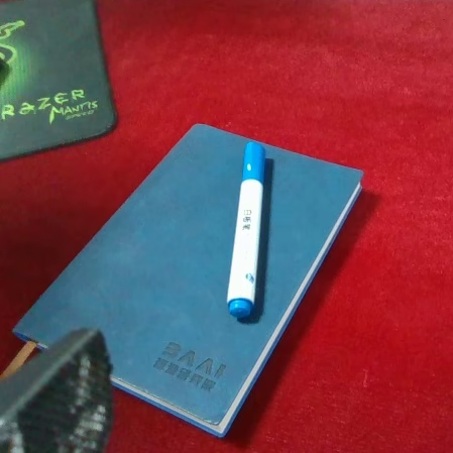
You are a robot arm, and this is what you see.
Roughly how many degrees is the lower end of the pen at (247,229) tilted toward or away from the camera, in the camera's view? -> toward the camera by 39 degrees
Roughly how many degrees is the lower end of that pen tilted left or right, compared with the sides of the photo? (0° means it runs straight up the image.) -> left by 5 degrees
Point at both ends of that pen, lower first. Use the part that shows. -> (239,317) and (254,142)
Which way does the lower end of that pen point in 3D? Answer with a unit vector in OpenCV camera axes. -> x=-0.09, y=0.78, z=-0.62
